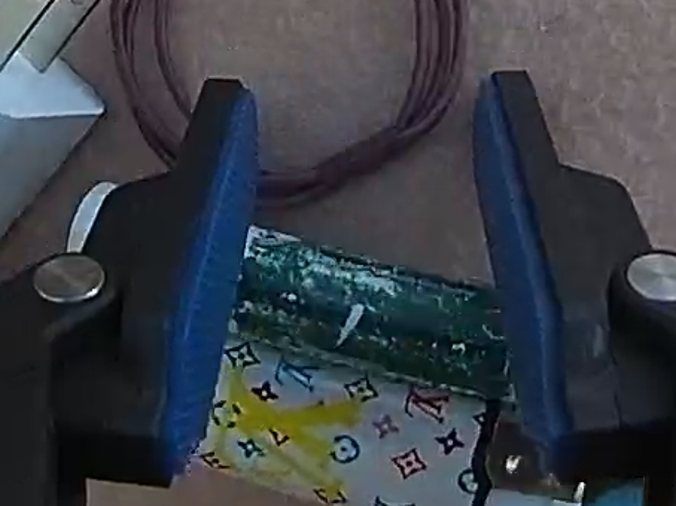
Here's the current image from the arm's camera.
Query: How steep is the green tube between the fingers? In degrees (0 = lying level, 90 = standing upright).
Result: 3°
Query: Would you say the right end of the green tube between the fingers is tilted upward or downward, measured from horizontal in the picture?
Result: Down
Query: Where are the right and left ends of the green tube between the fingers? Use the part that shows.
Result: column 521, row 358 and column 235, row 273
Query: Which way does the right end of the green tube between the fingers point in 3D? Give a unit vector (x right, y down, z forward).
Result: (0.95, 0.30, -0.04)
